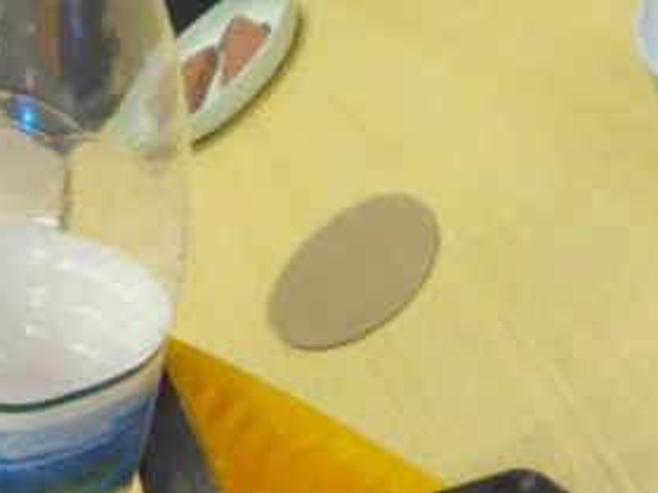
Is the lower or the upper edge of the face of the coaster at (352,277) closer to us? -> Lower.
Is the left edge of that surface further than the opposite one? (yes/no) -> Yes.
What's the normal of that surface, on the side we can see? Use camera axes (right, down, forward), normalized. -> [-0.51, -0.60, -0.61]
